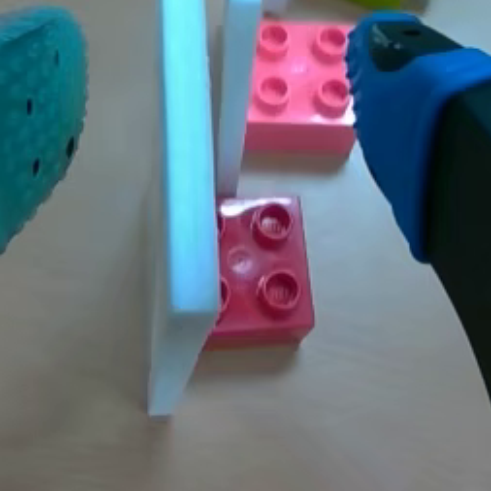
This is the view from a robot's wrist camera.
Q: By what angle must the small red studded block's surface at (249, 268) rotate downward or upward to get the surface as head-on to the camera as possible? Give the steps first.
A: Normal (right, down, forward): x=0.05, y=-0.22, z=-0.97
Result: Turn it 11 degrees down.
